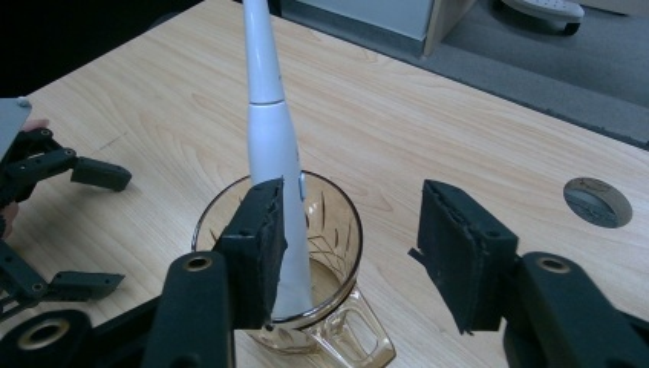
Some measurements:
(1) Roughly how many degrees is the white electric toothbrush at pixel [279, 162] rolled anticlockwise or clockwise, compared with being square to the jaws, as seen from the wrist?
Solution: anticlockwise by 8°
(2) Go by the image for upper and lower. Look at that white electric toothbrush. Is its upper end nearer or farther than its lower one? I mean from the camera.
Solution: nearer
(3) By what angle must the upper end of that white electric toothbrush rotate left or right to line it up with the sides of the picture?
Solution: turn it right by 11°
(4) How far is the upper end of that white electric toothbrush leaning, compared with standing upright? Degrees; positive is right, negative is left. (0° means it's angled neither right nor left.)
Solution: 1
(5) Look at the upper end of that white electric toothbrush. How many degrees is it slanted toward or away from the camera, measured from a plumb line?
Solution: away by 32°
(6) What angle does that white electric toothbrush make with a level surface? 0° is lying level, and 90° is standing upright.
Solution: 58°
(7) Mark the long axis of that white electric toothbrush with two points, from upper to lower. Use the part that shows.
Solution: [249, 0] and [307, 313]
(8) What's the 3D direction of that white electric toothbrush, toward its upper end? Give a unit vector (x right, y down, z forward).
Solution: x=-0.12, y=-0.92, z=-0.38
